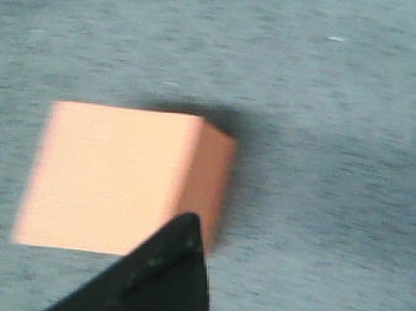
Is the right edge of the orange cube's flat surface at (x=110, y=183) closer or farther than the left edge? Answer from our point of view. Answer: closer
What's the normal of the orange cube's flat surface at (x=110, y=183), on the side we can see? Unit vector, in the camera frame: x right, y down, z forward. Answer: [-0.26, -0.16, -0.95]
